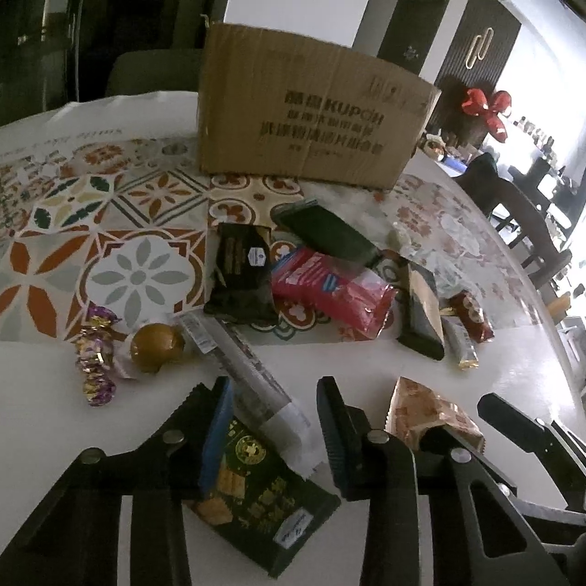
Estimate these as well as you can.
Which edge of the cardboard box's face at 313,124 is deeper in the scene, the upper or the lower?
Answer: the lower edge
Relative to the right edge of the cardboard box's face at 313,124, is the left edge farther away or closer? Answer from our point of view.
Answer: closer
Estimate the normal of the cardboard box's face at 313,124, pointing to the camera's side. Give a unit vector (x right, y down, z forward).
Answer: x=0.26, y=0.79, z=-0.55
